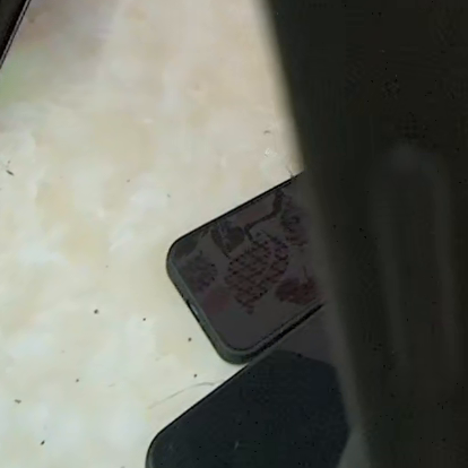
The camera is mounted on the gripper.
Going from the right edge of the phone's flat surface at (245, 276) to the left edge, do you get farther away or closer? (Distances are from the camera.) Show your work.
Normal (right, down, forward): [0.19, -0.55, -0.81]
Result: Closer.
